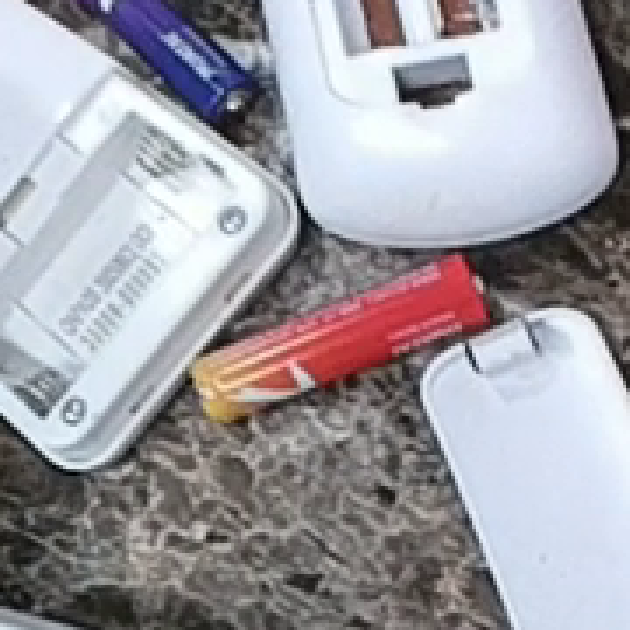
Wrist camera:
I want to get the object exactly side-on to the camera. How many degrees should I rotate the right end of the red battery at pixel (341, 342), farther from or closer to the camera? turn it farther from the camera by 6°
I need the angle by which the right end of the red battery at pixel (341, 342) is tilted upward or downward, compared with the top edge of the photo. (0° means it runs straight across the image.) up by 21°
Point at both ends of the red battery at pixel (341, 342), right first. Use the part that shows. (483, 288) and (199, 398)
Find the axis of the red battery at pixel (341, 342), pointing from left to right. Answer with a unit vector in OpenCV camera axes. x=0.92, y=-0.38, z=-0.12
